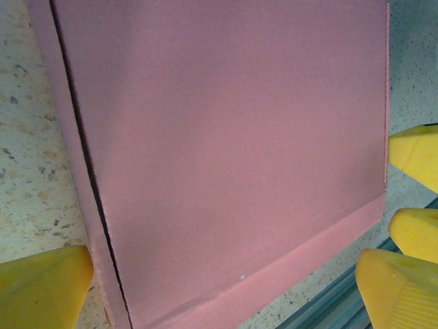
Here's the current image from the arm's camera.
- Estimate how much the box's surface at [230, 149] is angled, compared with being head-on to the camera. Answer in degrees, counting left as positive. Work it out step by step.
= Normal (right, down, forward): (0.55, 0.11, -0.83)
Result: -36
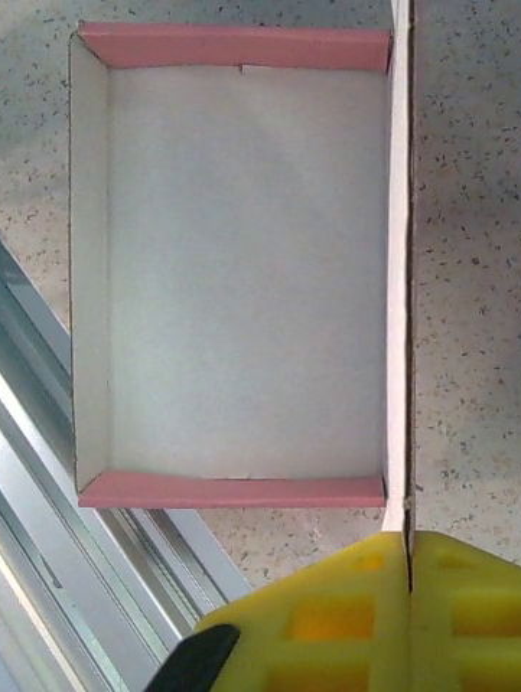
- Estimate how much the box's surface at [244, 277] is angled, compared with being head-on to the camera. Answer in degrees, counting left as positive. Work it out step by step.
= Normal (right, down, forward): (-0.16, 0.02, -0.99)
Result: 11
